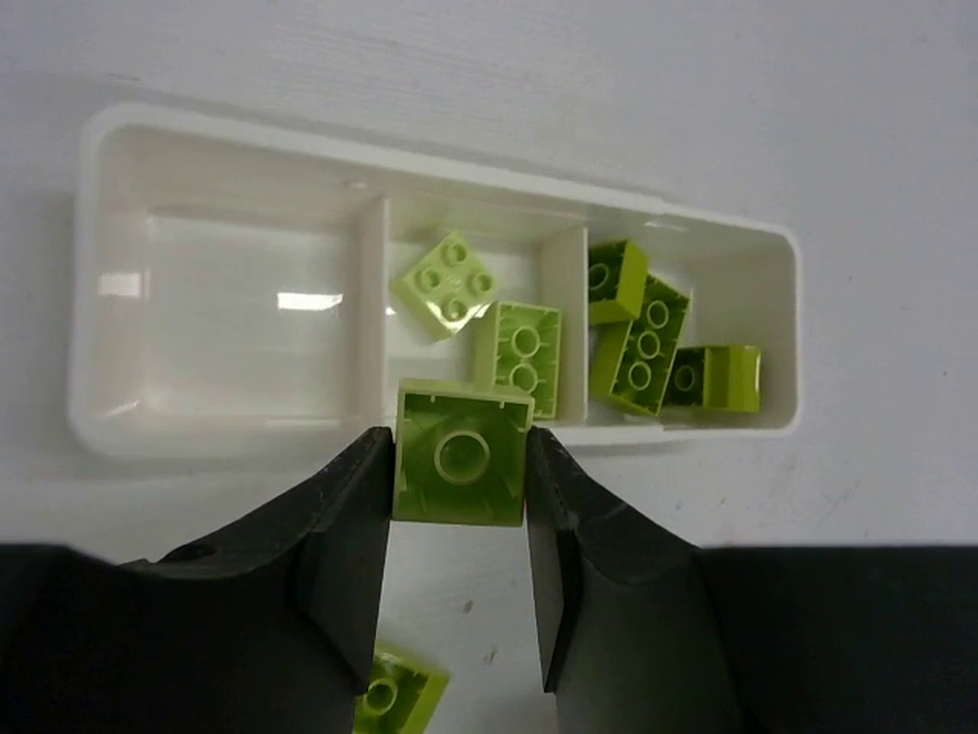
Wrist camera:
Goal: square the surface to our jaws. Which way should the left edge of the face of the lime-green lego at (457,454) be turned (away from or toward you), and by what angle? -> turn it away from me by 5 deg
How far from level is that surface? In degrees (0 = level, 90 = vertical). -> 21 deg
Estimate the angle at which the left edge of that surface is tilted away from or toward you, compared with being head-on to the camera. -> toward me by 1 deg
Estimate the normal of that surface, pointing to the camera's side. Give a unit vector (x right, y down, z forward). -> x=0.08, y=-0.01, z=-1.00
